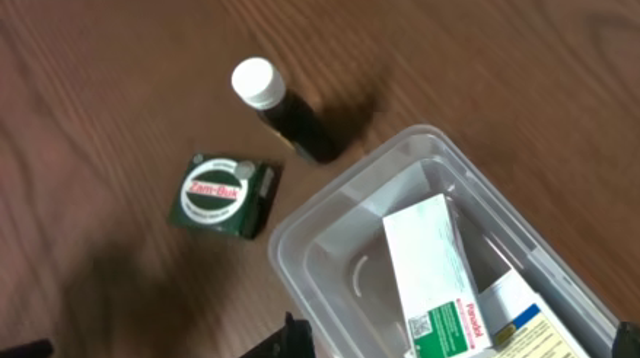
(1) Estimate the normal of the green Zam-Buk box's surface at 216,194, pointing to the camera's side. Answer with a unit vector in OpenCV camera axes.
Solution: [-0.37, -0.33, -0.87]
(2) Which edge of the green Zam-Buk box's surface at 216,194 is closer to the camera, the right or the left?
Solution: right
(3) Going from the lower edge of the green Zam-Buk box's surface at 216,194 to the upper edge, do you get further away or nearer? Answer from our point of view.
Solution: further away
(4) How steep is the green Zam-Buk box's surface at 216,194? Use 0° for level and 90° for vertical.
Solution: 1 degree
